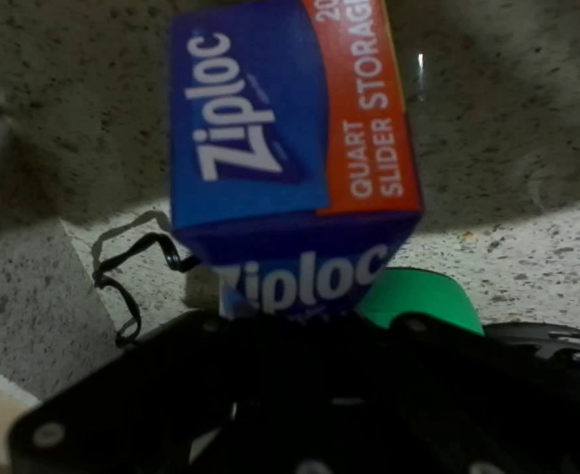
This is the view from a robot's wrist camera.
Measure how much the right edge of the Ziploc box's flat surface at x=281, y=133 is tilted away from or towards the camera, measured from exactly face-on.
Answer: away by 6 deg
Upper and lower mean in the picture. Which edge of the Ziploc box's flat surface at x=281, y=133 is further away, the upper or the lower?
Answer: upper
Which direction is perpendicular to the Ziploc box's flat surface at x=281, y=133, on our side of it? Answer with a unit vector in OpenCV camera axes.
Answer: [0.12, -0.33, -0.94]
